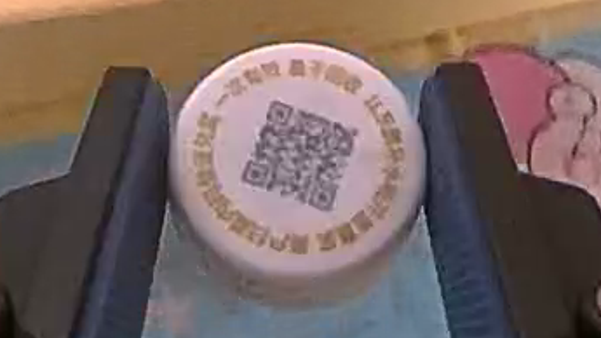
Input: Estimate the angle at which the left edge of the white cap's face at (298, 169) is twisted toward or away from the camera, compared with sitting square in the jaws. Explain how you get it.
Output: Normal (right, down, forward): [0.05, -0.31, -0.95]
Line between the fingertips: [1.00, 0.00, 0.02]
Result: toward the camera by 2°
